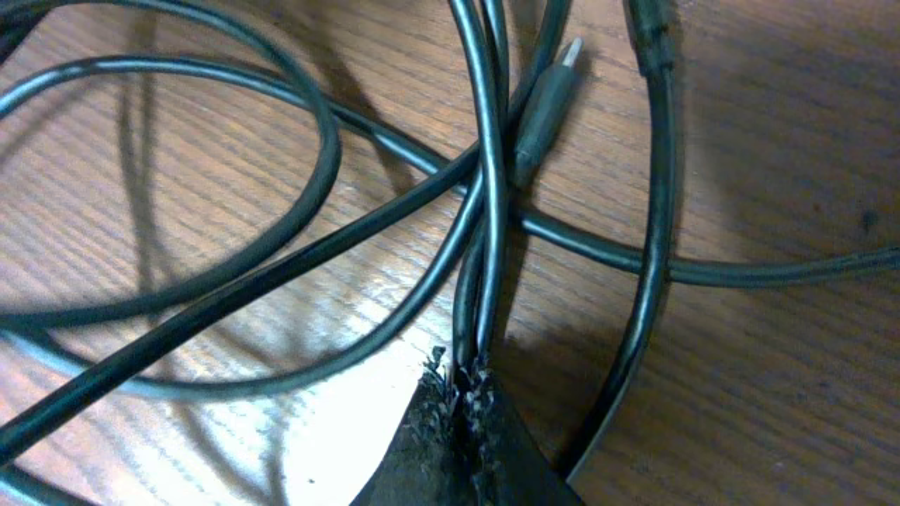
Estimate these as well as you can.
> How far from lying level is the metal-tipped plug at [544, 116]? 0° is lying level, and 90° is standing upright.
2 degrees
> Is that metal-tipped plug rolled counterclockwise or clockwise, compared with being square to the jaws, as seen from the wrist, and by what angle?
Clockwise by 24 degrees
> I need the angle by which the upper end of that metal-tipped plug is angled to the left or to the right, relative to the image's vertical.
To the right by 21 degrees
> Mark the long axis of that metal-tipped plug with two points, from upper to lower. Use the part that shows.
[575, 37] and [516, 187]
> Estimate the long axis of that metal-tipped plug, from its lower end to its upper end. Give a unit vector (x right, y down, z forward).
x=0.37, y=-0.93, z=0.06
